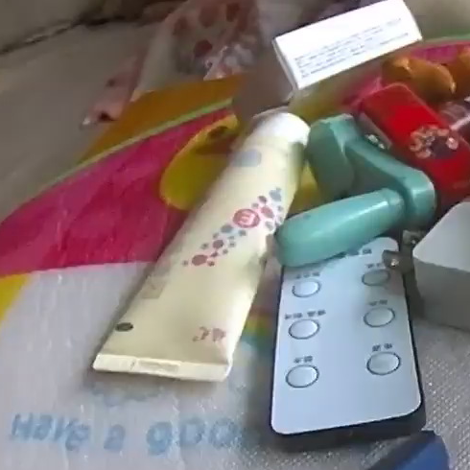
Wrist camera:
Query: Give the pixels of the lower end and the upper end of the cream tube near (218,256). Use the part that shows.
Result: (152,403) and (295,115)
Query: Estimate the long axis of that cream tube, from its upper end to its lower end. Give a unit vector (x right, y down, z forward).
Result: [-0.36, 0.66, -0.66]
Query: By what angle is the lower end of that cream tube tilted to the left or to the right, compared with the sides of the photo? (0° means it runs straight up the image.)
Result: Left by 27°.
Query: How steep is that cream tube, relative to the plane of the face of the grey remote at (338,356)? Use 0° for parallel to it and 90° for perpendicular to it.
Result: 8°.
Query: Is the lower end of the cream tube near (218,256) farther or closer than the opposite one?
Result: Closer.
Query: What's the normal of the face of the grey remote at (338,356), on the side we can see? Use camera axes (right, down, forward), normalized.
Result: [-0.27, -0.84, -0.48]
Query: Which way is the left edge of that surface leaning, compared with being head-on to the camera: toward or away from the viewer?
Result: Away.
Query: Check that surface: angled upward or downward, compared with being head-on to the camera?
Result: Up.
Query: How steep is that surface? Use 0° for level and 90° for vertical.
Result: 1°.
